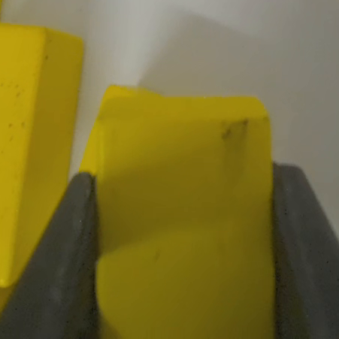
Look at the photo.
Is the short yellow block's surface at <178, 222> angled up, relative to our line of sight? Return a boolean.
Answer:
False
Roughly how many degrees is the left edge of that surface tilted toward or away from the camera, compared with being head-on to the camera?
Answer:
Toward by 6 degrees
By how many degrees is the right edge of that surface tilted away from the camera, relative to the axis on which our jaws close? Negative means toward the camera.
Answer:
3
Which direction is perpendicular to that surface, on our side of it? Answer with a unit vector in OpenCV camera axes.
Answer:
(0.08, 0.11, -0.99)
